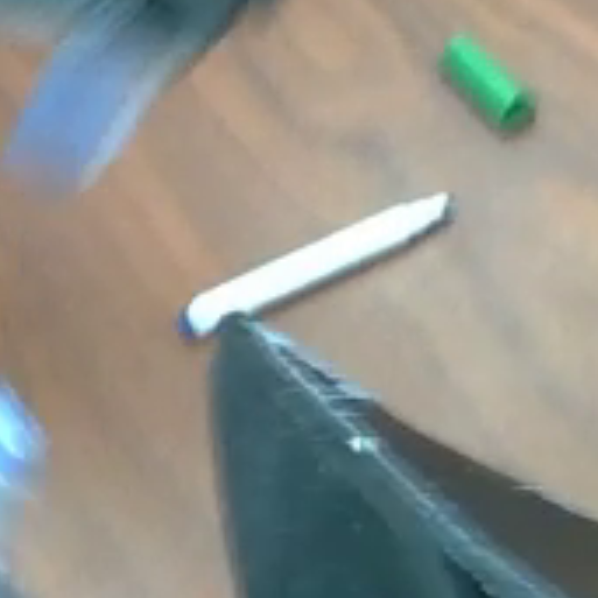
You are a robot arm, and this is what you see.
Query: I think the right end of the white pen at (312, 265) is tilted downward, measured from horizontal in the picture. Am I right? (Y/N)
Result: N
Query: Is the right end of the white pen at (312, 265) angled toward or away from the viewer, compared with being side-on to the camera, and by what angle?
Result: 2° away from the viewer
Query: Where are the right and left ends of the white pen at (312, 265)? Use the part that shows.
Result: (452, 203) and (178, 324)
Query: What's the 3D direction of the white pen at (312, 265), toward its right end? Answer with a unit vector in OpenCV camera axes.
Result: (0.91, -0.41, 0.01)
